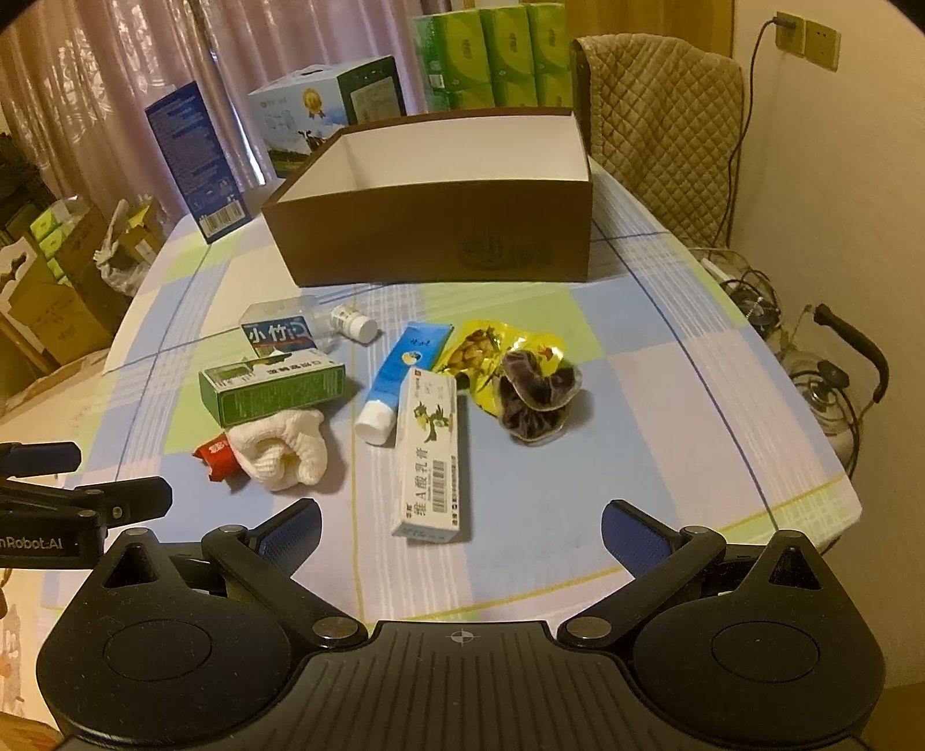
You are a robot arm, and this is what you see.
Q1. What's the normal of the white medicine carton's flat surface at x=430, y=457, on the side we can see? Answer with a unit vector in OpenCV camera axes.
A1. (0.42, -0.60, -0.68)

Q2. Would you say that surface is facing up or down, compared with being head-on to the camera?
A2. Up.

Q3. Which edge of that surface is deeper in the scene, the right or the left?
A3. The right edge.

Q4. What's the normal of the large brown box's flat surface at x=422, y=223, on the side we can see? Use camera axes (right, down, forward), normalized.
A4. (-0.15, 0.79, -0.60)

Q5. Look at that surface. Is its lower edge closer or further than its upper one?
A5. Further.

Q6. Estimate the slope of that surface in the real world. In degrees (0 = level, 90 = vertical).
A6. 89 deg.

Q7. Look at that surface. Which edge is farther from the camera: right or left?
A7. The left edge.

